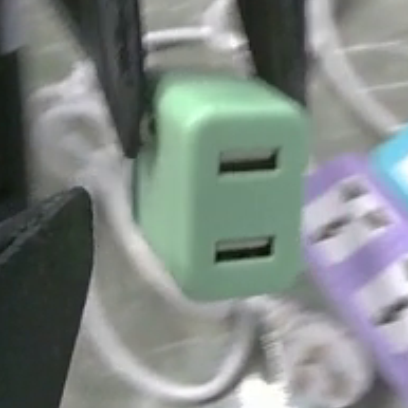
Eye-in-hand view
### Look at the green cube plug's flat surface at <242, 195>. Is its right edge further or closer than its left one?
further

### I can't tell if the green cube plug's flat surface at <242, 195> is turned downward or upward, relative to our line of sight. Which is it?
downward

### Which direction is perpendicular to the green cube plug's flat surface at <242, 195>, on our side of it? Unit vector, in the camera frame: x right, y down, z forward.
(0.30, 0.32, -0.90)

